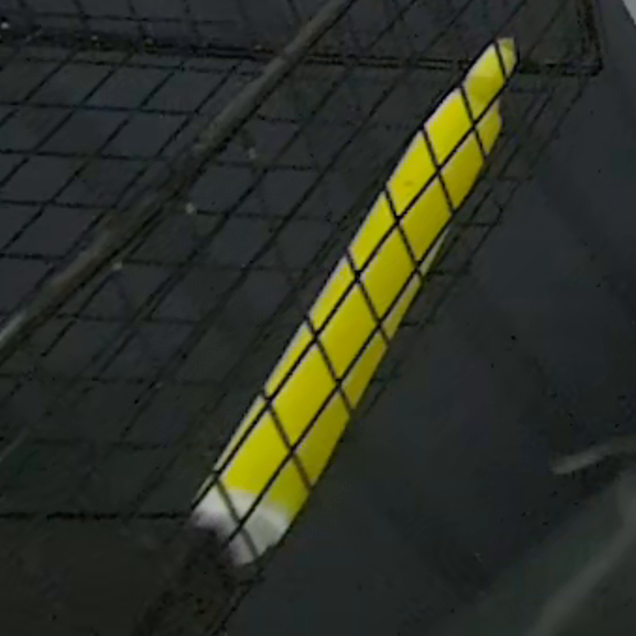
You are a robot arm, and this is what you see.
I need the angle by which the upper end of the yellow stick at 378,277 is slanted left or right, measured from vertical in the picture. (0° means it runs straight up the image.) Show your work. Ends: upper 510,41; lower 219,561
Result: Right by 29 deg.
